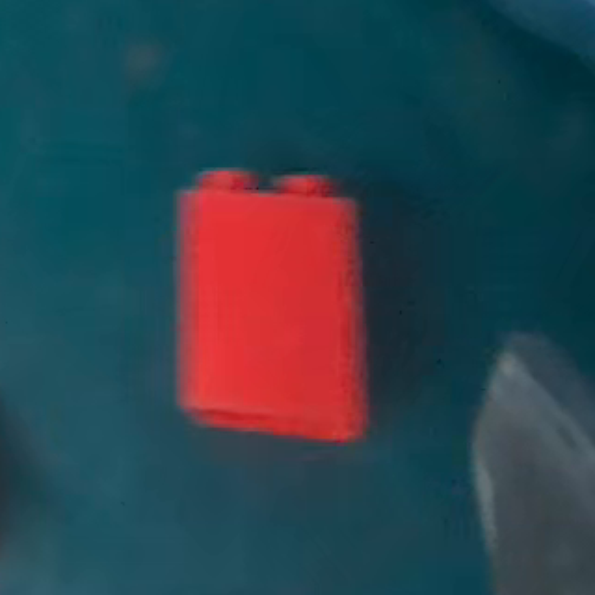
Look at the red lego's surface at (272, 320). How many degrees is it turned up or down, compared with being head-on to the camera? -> up by 8 degrees
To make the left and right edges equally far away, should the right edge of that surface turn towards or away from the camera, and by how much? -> turn it away from the camera by 2 degrees
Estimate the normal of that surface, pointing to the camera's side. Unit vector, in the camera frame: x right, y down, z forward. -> x=-0.01, y=-0.15, z=-0.99
